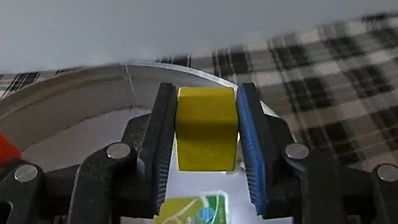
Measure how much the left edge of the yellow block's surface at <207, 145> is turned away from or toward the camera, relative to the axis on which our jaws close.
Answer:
0°
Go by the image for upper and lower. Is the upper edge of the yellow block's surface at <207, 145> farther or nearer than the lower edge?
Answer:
Nearer
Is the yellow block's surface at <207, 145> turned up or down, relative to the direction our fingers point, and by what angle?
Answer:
Down by 5°
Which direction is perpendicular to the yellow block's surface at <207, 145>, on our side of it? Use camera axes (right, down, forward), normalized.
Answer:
[-0.01, 0.62, -0.79]
